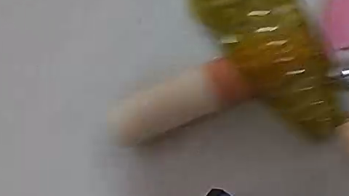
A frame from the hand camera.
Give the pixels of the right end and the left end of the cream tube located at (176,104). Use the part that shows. (242,73) and (112,135)
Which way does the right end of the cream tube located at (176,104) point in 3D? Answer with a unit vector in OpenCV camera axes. (0.84, -0.39, -0.38)
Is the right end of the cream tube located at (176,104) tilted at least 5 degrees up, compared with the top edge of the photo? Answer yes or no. Yes.
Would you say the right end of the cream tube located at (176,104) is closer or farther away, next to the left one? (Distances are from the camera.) Closer.
